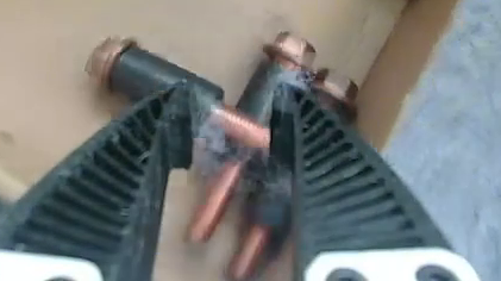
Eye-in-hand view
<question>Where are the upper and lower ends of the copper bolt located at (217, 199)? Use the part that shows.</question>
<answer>(238, 158) and (194, 243)</answer>
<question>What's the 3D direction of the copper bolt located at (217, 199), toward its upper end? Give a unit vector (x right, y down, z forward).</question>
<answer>[0.46, -0.87, -0.15]</answer>
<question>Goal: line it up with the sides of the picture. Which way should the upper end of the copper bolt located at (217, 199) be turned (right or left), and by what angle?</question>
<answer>Turn it left by 27 deg</answer>
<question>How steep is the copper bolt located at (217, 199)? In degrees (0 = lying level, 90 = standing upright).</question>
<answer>15 deg</answer>
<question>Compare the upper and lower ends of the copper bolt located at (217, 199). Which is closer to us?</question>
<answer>Upper</answer>
